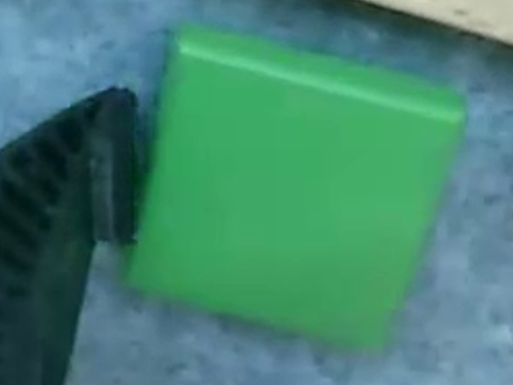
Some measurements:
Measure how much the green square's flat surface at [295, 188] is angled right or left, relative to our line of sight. 2 degrees left
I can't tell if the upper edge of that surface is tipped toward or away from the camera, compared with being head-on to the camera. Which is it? Toward
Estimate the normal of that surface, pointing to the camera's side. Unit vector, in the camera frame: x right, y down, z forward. [-0.07, 0.47, -0.88]
